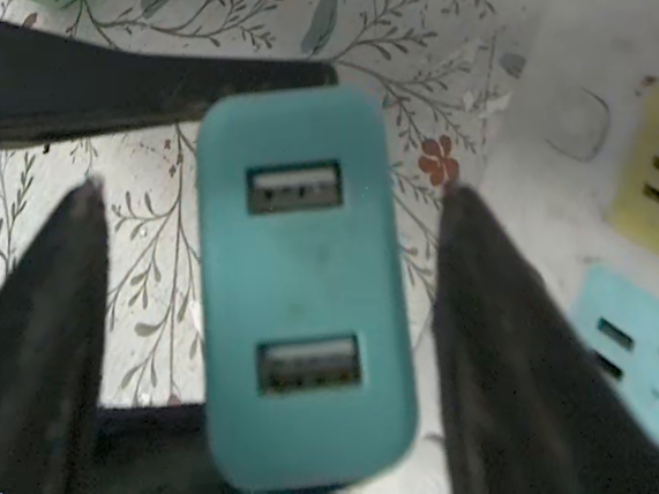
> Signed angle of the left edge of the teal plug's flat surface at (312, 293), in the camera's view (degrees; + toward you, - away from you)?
2
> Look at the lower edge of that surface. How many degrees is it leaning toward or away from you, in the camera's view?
Away by 8 degrees
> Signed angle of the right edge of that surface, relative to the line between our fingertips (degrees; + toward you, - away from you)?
1
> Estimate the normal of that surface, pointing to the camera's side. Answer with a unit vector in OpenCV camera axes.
x=0.06, y=0.10, z=-0.99
